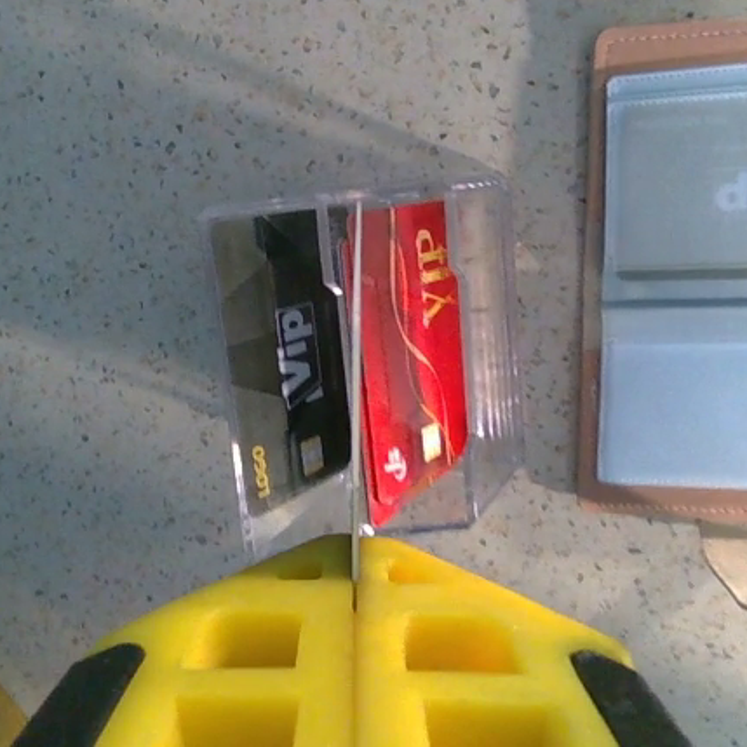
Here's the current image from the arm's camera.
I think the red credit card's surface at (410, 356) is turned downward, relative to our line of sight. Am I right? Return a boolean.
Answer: True
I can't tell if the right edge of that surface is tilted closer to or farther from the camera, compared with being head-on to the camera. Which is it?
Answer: Farther from the camera.
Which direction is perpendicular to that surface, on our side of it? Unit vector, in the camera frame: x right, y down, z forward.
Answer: x=0.72, y=0.14, z=-0.68
